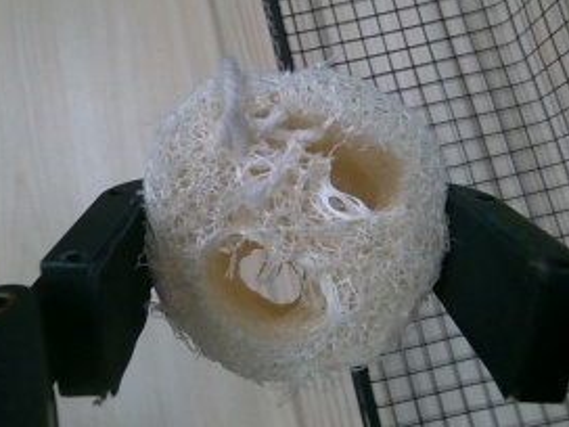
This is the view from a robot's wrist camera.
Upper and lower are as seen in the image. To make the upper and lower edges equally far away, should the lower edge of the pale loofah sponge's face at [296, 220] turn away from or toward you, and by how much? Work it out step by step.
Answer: Normal (right, down, forward): [0.09, 0.09, -0.99]
Result: turn it toward me by 6°
